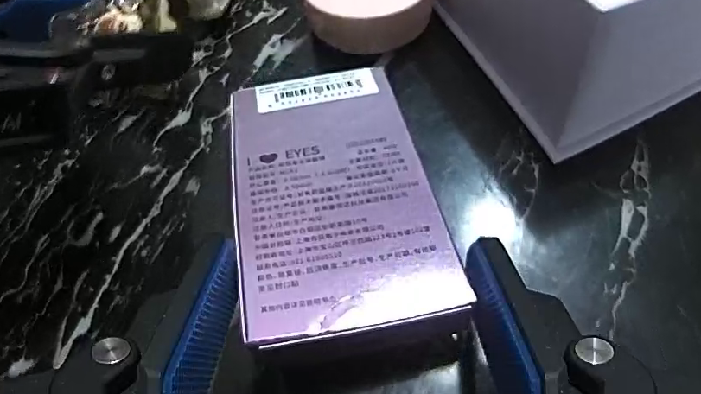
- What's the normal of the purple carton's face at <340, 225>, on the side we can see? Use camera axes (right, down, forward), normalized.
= [-0.06, -0.63, -0.78]
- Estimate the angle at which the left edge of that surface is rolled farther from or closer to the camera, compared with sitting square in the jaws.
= 3° farther from the camera.
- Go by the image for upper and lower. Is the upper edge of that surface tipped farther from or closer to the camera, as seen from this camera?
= Farther from the camera.
